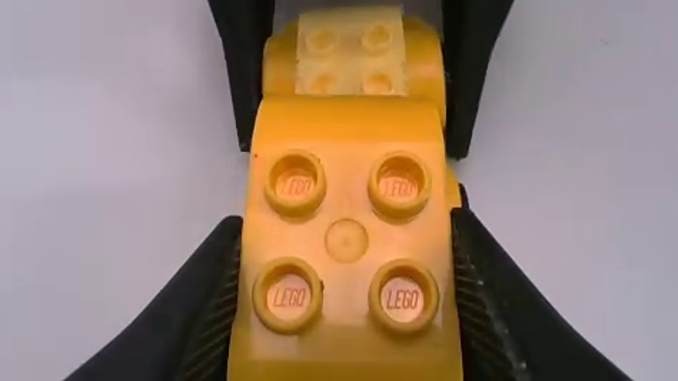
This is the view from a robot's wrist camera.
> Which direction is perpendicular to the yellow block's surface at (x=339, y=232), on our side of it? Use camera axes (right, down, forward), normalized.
x=-0.02, y=-0.33, z=-0.94
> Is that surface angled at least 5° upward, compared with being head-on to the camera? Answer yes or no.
Yes.
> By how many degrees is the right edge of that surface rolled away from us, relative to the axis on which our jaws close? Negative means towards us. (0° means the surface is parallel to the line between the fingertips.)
0
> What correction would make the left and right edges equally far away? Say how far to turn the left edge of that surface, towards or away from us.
Turn it 1° towards us.
